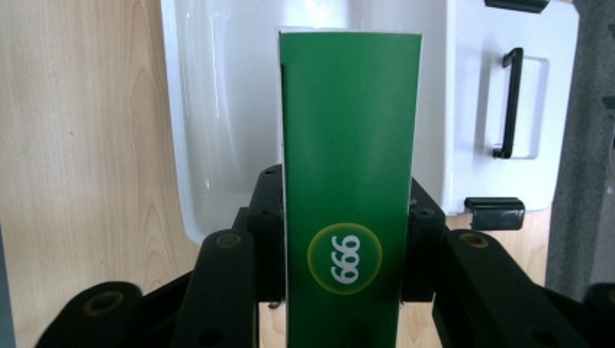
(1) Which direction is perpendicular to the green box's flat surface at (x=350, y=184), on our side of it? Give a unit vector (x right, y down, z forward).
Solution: x=0.00, y=0.24, z=-0.97
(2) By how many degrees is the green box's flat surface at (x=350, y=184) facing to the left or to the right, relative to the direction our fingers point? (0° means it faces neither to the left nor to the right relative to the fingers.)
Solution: 0 deg
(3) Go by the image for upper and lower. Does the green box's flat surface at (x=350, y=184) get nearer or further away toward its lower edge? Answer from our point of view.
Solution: Further away
